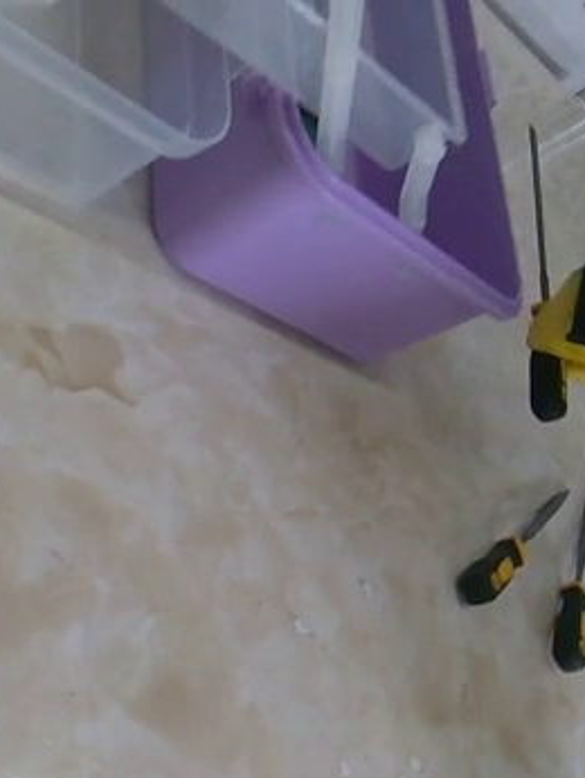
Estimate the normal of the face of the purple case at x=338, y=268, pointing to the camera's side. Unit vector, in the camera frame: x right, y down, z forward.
x=0.02, y=0.92, z=-0.39

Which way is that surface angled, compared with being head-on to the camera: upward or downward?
Downward

